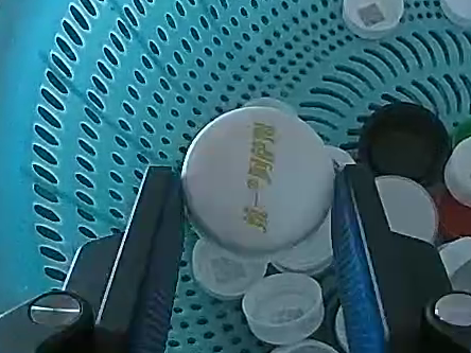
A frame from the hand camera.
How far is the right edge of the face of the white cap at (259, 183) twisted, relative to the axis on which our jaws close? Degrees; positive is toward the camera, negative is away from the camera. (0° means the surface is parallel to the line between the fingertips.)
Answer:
-3
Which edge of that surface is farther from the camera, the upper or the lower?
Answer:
Upper.
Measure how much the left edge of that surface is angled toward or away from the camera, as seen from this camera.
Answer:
Toward by 4 deg.
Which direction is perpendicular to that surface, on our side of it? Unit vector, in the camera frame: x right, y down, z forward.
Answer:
[0.04, -0.22, -0.97]
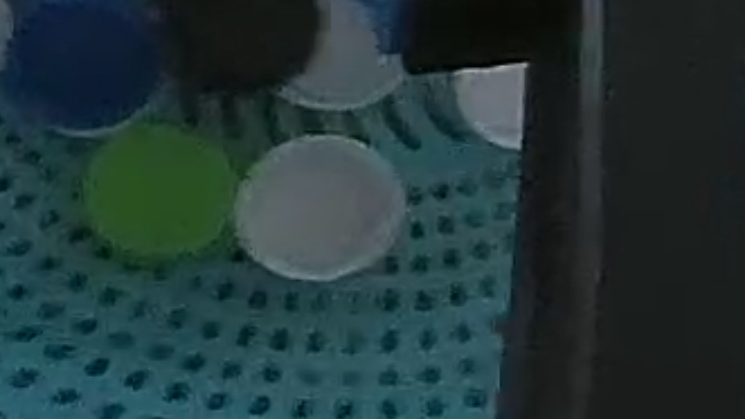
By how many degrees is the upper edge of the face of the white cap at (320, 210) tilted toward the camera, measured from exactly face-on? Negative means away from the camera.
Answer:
-4
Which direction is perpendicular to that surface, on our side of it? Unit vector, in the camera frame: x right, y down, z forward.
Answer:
[0.00, -0.06, -1.00]
